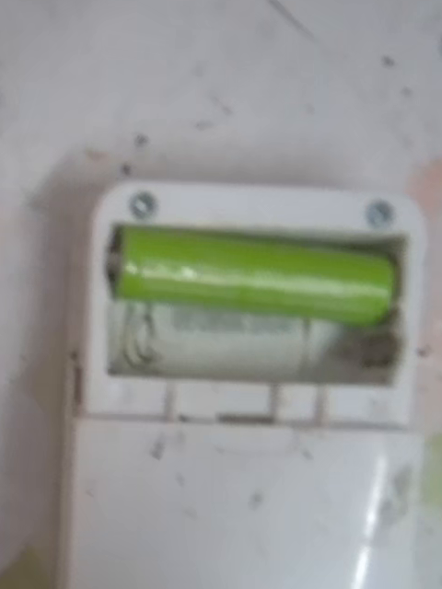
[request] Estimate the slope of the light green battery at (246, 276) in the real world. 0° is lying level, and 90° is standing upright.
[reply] 0 degrees
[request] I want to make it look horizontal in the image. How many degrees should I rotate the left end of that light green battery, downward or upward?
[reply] turn it 7 degrees downward
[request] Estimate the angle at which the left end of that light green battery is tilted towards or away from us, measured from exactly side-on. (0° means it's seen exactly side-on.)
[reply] 20 degrees towards us
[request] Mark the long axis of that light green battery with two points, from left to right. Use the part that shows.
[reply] (115, 259) and (395, 295)
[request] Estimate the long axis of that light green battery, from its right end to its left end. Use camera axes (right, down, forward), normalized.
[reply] (-0.94, -0.16, -0.30)
